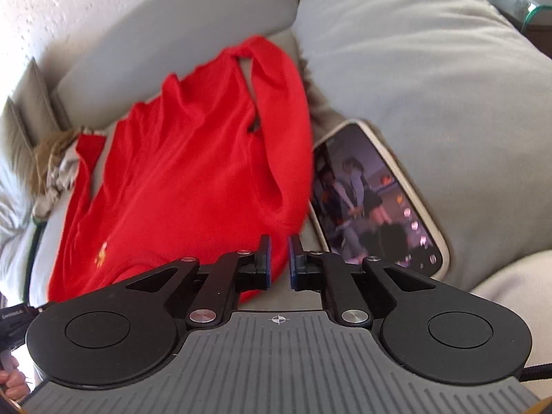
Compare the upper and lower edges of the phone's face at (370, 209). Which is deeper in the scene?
the upper edge

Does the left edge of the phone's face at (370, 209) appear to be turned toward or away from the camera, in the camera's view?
away from the camera

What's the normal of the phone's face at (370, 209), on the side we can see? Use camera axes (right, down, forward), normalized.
[-0.70, -0.28, -0.65]

